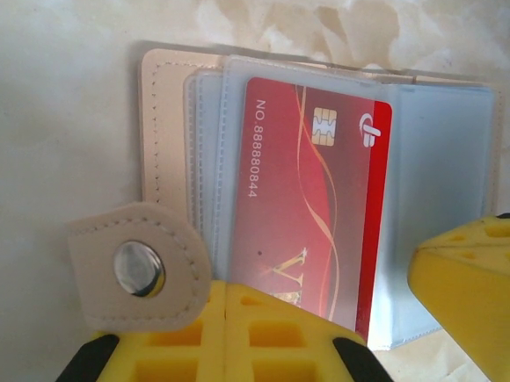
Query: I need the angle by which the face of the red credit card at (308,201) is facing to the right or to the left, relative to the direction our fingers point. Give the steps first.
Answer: Normal (right, down, forward): [0.49, 0.10, -0.87]
Fingers: [-0.07, -0.48, 0.87]
Result: To the right by 26°.
